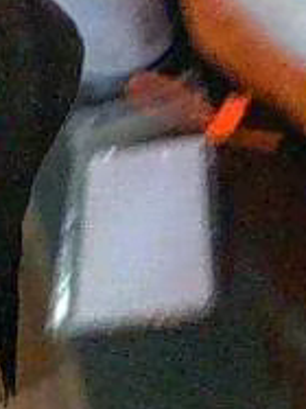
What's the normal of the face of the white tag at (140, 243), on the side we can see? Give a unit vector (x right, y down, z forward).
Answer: x=-0.23, y=-0.58, z=-0.79
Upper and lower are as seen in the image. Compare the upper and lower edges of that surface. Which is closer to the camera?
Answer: Lower
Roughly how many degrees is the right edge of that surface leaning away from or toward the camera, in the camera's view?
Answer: 16° toward
